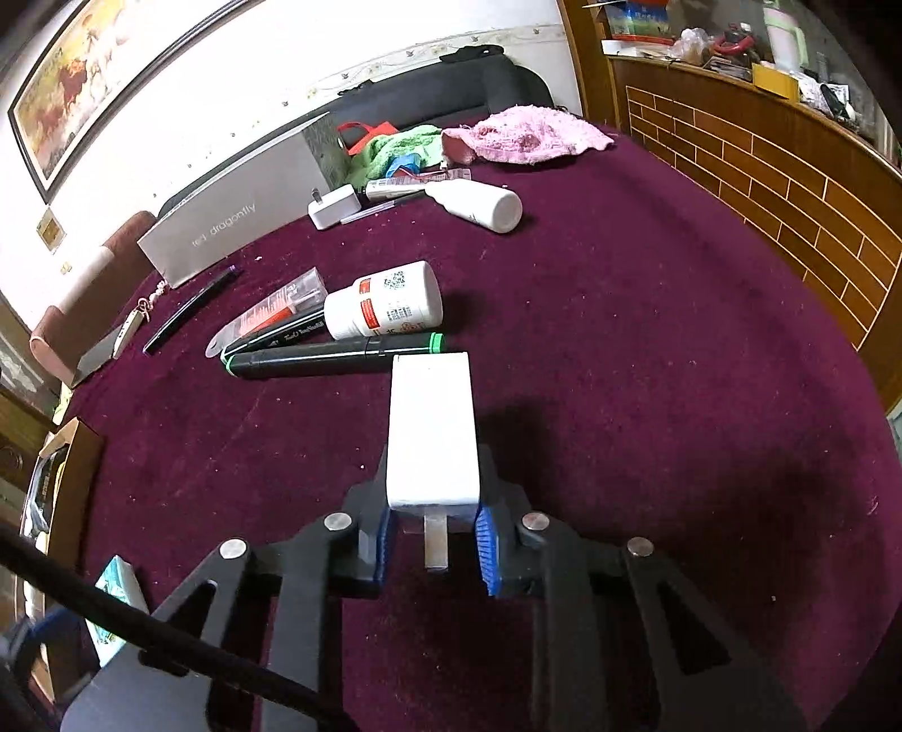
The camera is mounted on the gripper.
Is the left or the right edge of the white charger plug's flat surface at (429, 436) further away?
the left edge

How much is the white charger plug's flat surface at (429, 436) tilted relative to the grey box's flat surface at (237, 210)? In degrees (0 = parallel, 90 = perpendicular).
89°

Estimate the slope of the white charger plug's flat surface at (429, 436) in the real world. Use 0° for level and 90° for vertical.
6°

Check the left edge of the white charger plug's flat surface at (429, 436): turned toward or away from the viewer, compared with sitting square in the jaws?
away from the viewer

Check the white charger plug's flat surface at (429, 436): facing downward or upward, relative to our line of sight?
upward

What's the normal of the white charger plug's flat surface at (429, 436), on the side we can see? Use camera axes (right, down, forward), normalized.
(-0.14, -0.61, -0.78)

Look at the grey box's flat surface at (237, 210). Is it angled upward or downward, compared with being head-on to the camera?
downward

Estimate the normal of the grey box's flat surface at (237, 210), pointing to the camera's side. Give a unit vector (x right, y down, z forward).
(0.15, 0.78, -0.61)

